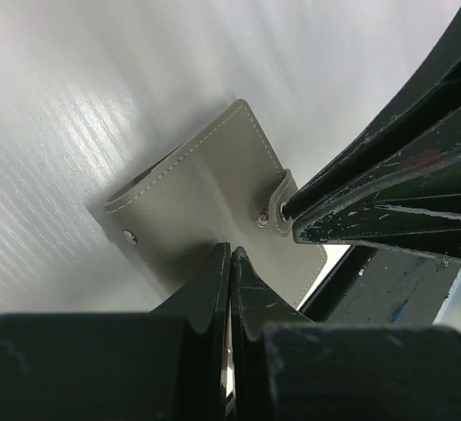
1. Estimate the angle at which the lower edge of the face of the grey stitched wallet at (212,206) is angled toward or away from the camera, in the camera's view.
4° away.
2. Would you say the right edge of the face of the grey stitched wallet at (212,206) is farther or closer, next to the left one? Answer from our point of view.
Farther.
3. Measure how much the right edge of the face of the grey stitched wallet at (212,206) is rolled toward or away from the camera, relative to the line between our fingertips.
38° away.
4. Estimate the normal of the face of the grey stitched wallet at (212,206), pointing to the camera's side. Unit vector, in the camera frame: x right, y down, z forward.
x=0.61, y=0.06, z=-0.79
